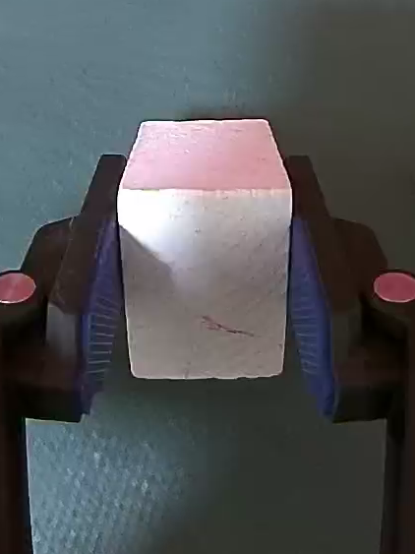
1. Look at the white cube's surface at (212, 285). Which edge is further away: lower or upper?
the lower edge
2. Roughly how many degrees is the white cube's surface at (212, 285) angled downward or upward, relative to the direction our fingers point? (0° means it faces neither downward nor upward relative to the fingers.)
upward by 7°
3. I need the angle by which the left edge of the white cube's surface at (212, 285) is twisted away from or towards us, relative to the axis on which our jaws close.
away from us by 1°
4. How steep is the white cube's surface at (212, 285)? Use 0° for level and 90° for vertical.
51°
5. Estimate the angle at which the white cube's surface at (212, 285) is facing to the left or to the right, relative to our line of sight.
0°
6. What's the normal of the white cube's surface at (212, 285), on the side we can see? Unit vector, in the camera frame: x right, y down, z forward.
(-0.01, 0.55, -0.83)
